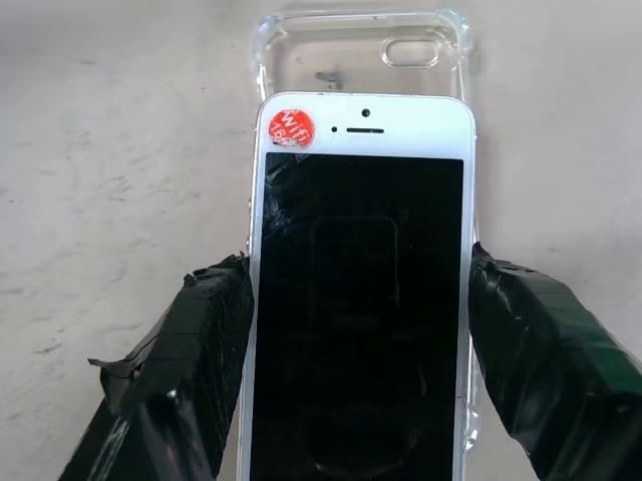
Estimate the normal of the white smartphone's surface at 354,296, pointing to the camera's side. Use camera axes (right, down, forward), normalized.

(-0.03, -0.06, -1.00)

